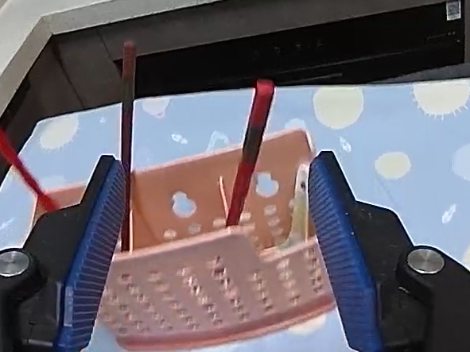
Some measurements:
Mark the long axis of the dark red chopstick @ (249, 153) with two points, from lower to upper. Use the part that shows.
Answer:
(230, 226) and (267, 80)
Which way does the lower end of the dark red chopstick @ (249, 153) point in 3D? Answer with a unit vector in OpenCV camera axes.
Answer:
(-0.14, 0.62, 0.77)
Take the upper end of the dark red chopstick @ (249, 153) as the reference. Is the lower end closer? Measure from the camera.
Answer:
nope
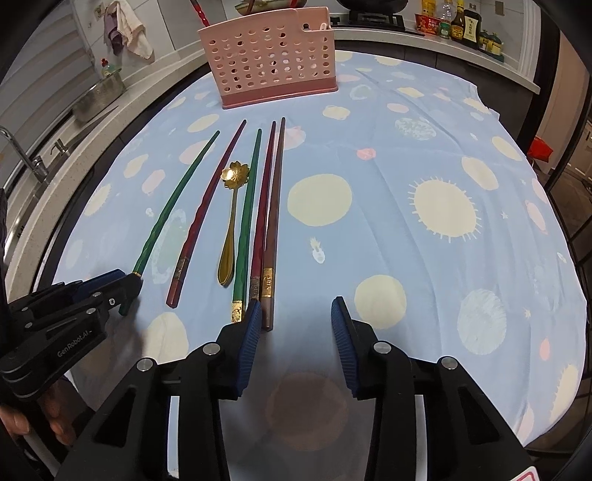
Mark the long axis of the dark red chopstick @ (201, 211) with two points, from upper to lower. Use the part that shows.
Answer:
(245, 119) and (170, 307)
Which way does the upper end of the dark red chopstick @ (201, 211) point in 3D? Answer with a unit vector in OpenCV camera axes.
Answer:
(0.09, -0.85, 0.52)
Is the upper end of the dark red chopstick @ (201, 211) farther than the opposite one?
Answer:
yep
